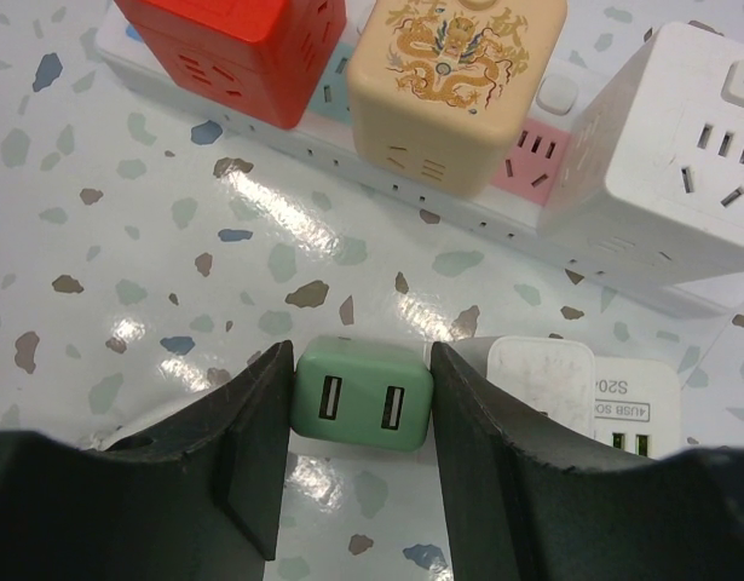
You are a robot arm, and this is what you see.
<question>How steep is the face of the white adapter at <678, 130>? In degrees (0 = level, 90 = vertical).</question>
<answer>1°.</answer>
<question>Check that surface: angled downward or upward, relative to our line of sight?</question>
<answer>Up.</answer>
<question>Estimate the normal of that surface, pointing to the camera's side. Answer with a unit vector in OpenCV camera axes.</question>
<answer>[-0.02, -0.10, -0.99]</answer>
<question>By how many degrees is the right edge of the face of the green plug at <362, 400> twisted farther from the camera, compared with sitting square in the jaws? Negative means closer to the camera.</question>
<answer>-2</answer>
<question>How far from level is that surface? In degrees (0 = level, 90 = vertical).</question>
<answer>8°.</answer>
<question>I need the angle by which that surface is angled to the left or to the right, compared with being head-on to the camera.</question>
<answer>3° left.</answer>
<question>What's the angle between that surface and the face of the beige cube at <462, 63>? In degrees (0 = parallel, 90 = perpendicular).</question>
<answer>6°.</answer>
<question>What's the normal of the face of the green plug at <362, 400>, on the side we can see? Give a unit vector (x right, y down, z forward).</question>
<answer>[-0.03, 0.01, -1.00]</answer>
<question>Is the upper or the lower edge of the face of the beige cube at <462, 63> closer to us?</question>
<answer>Lower.</answer>
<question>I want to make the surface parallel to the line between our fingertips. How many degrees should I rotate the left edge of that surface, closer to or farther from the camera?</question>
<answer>Turn it 2° closer to the camera.</answer>
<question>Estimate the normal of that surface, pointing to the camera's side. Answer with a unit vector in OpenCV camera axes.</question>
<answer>[-0.03, -0.09, -1.00]</answer>
